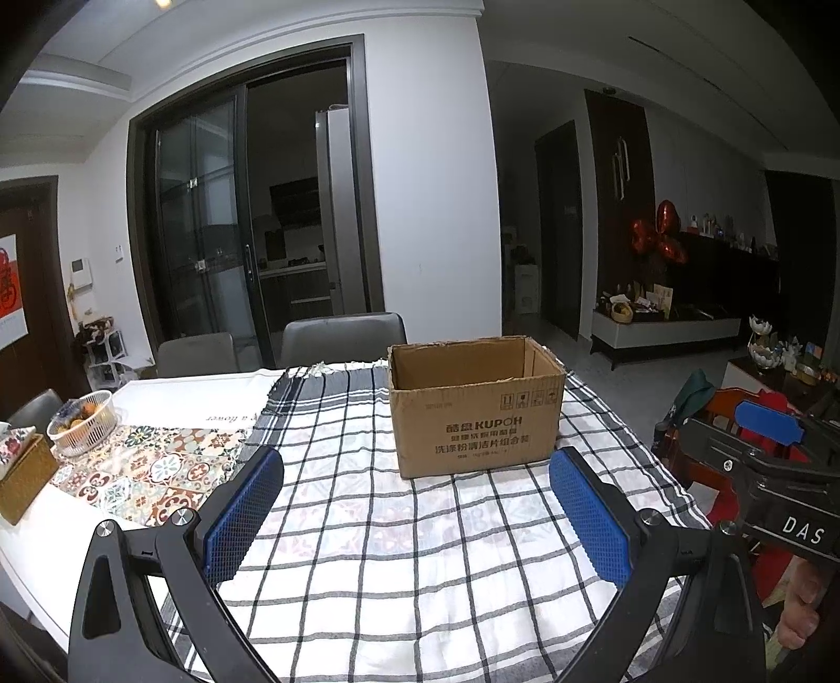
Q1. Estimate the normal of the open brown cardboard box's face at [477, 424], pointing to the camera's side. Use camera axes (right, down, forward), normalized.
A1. [0.07, 0.37, -0.93]

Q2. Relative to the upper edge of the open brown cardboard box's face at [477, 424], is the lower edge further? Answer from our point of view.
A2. yes

